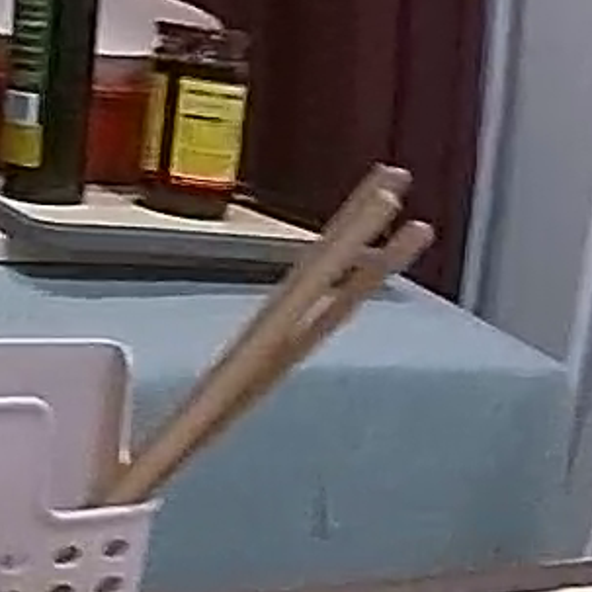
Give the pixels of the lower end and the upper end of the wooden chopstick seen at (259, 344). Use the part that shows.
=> (110, 515) and (401, 169)
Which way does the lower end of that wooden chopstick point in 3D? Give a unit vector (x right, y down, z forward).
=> [-0.63, 0.73, 0.27]
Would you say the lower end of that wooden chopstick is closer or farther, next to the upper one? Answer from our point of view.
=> farther
